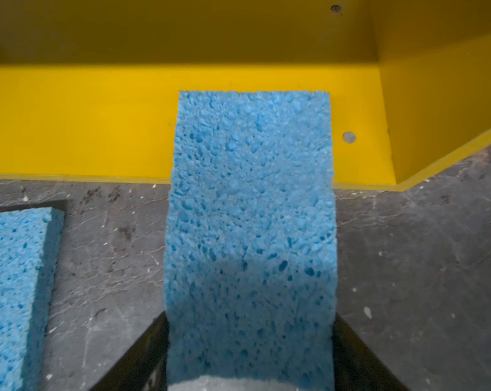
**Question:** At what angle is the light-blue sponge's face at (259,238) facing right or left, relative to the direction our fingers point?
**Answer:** 5° left.

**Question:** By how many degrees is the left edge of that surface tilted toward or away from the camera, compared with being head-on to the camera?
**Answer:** 0°.

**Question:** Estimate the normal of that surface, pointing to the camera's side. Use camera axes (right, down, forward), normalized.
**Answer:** (-0.07, -0.27, -0.96)

